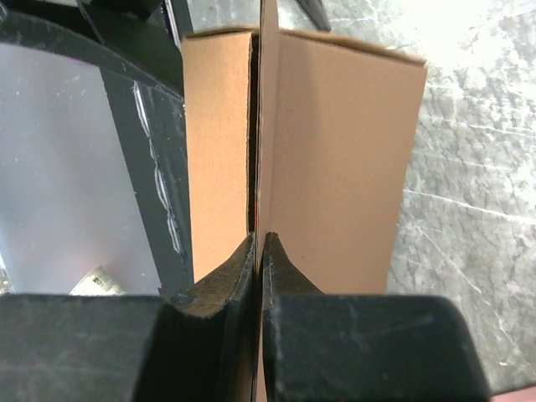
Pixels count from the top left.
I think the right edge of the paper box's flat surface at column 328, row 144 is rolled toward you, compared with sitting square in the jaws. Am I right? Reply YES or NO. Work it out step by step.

Normal (right, down, forward): (0.68, 0.30, -0.67)
Line between the fingertips: (1.00, 0.00, -0.03)
Result: NO

